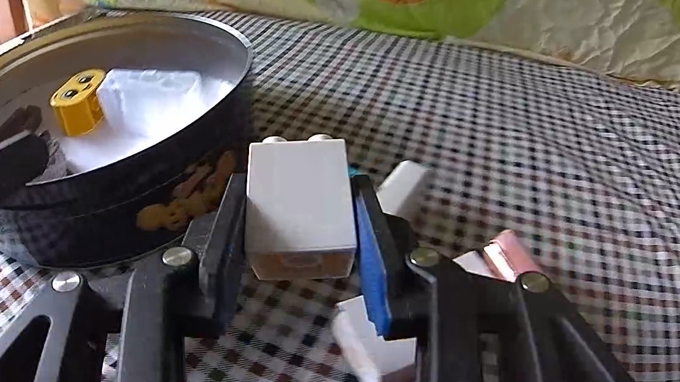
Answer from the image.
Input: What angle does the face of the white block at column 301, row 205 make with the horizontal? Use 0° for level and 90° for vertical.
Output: 18°
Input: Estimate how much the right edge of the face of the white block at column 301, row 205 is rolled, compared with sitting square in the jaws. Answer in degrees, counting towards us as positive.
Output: 2
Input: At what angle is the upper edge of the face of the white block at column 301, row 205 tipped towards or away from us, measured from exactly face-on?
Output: 25° away
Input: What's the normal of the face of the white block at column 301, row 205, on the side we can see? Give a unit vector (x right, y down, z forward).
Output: (0.06, -0.46, -0.89)
